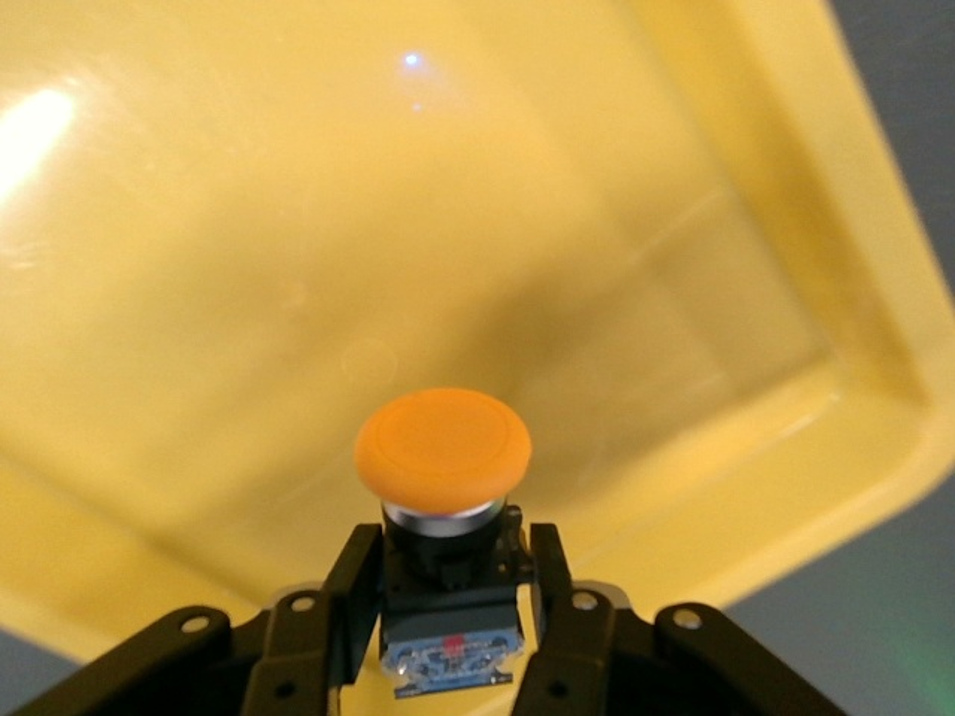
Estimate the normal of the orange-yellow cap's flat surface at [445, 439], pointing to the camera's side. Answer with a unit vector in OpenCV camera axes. x=0.00, y=-0.76, z=-0.65
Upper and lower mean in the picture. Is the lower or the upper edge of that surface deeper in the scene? upper
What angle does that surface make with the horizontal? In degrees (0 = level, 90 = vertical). 77°
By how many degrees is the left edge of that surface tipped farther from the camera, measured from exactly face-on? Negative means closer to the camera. 3
